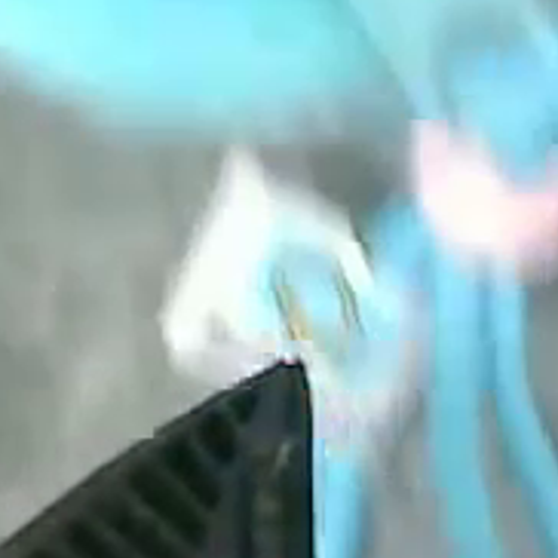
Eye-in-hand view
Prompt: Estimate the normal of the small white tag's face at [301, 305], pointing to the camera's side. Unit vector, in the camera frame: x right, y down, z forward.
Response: (-0.01, 0.10, -0.99)

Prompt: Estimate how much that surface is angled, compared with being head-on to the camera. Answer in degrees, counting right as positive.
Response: 0

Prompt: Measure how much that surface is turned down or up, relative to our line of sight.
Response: Down by 7°.

